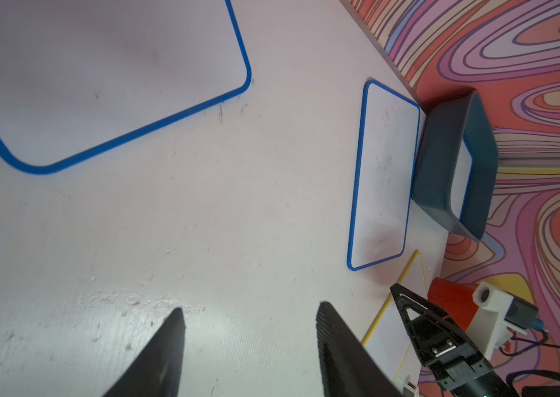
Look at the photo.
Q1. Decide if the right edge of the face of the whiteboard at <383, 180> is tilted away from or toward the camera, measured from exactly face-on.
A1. away from the camera

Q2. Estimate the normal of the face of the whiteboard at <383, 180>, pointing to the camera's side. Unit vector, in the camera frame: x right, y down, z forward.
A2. x=0.67, y=0.12, z=-0.74

